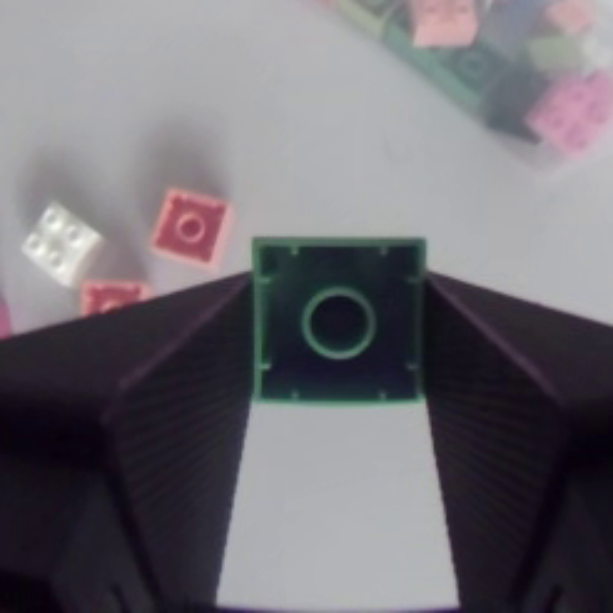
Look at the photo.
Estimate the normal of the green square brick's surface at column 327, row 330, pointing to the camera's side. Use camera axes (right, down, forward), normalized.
(-0.10, 0.19, -0.98)
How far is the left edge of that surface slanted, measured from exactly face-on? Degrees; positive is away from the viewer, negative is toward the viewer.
4
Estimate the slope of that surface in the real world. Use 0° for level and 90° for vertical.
18°.
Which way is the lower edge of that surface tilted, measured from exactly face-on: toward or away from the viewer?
Away.
